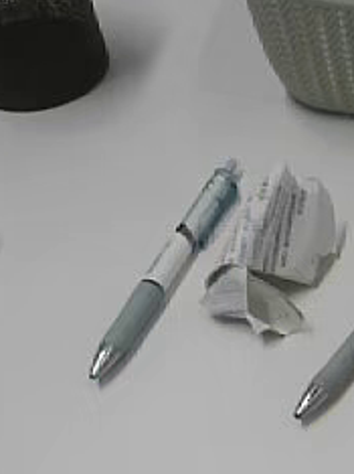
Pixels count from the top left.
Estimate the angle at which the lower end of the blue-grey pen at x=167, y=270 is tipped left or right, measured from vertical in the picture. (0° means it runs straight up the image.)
left by 34°

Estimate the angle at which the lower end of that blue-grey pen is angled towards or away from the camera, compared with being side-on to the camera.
towards by 36°

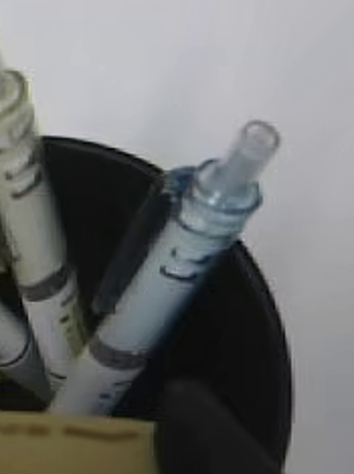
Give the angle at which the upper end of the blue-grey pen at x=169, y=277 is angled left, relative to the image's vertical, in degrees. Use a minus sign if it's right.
-34

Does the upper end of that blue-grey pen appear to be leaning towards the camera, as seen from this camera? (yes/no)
yes

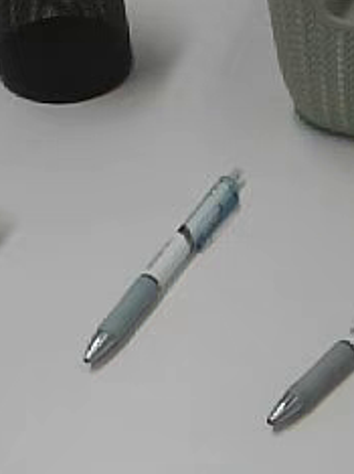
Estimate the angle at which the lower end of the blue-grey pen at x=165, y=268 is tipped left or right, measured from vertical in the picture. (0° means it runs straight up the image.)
left by 39°

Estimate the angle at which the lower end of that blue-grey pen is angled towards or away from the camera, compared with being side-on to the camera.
towards by 37°

